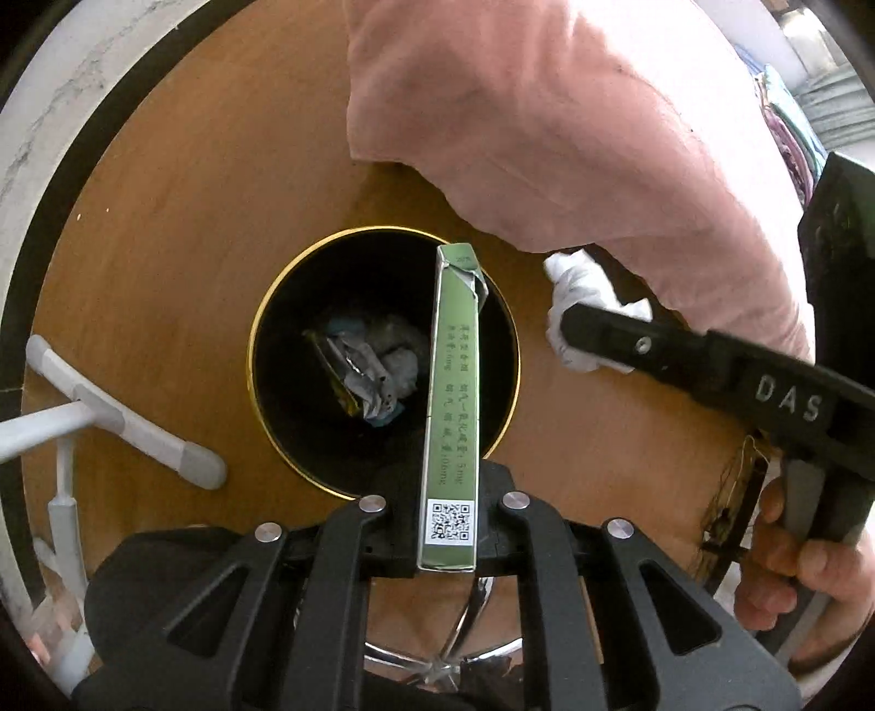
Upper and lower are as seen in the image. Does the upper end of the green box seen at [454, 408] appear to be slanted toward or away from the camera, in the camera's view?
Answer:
Away.
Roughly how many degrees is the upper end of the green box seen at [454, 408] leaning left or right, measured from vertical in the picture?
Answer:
2 degrees right.
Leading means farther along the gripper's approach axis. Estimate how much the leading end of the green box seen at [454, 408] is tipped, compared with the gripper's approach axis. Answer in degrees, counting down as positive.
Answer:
-44
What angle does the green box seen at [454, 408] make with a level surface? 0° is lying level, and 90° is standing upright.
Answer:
29 degrees.
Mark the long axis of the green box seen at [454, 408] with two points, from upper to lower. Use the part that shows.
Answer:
[458, 243] and [447, 572]
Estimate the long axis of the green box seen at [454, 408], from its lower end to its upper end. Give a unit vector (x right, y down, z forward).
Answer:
(0.05, -0.85, 0.52)
